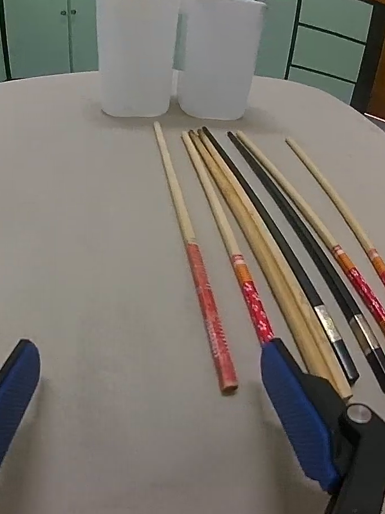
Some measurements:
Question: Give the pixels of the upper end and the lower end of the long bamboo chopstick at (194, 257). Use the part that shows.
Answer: (154, 122) and (230, 393)

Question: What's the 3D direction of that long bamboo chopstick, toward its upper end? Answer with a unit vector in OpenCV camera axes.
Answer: [-0.19, -0.70, 0.69]

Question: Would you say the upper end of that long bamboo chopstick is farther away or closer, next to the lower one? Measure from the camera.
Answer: farther away

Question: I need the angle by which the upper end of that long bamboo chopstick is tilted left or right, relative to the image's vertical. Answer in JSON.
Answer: {"direction": "left", "degrees": 16}

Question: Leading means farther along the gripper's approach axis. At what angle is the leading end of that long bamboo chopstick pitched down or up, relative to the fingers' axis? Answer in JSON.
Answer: {"direction": "up", "degrees": 29}

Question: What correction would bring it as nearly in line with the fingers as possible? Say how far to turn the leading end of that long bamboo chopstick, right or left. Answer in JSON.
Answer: {"turn": "right", "degrees": 7}

